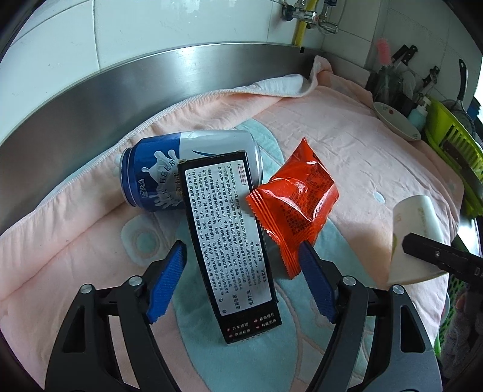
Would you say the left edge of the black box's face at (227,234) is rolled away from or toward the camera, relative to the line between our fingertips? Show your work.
Normal (right, down, forward): x=0.20, y=-0.08, z=-0.98
Line between the fingertips: x=1.00, y=0.01, z=0.01
Result: Toward the camera.
